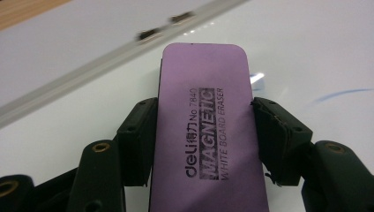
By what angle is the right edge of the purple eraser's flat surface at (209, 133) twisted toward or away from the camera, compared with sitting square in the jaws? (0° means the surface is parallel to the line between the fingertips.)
away from the camera by 2 deg
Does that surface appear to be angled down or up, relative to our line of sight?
up
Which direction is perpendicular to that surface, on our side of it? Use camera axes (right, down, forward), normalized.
x=0.03, y=-0.42, z=-0.91
